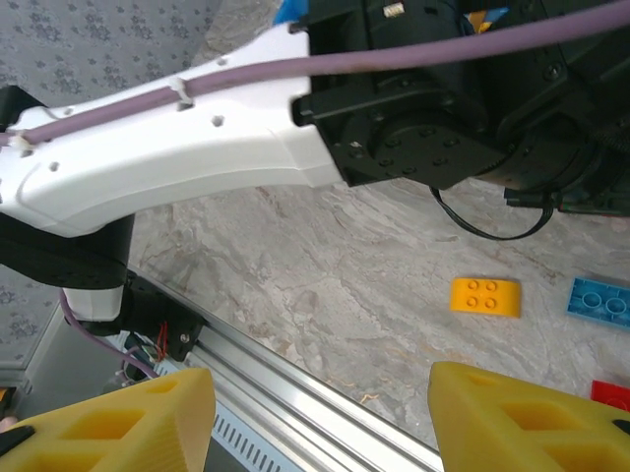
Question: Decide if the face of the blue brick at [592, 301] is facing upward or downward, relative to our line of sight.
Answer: Upward.

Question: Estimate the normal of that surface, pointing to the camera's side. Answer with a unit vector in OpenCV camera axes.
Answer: [-0.44, -0.32, -0.84]

